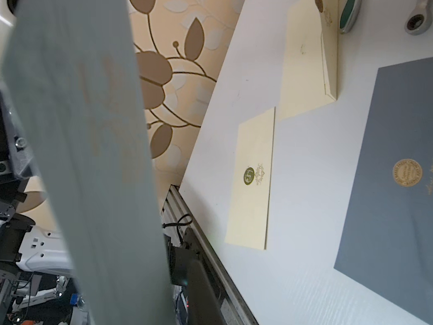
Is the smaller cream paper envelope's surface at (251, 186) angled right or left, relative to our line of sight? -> left
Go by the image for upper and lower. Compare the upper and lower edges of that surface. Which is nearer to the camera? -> lower
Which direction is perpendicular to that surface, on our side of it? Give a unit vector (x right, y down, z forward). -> [-0.86, -0.25, -0.44]
